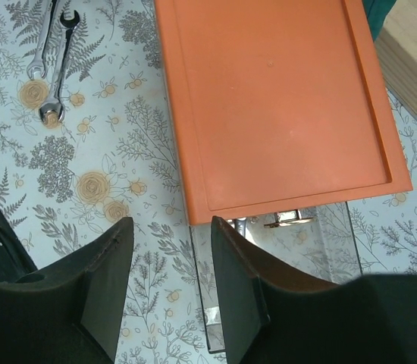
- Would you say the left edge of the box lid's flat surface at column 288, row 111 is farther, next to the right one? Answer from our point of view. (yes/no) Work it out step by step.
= Normal (right, down, forward): (0.10, -0.15, -0.98)
Result: No.
